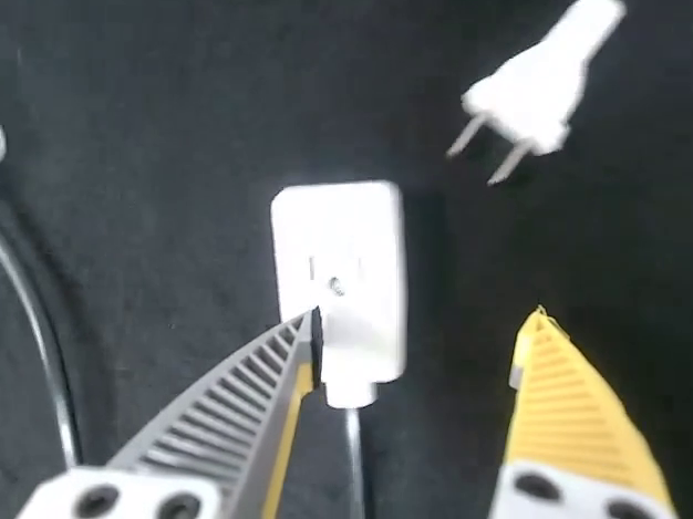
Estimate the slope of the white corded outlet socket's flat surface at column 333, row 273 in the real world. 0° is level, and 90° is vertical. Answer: 4°
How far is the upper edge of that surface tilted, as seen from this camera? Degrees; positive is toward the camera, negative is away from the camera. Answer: 2
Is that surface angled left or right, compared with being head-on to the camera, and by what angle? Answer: left by 12°
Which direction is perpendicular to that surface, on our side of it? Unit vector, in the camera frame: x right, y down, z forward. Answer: (-0.19, 0.00, -0.98)
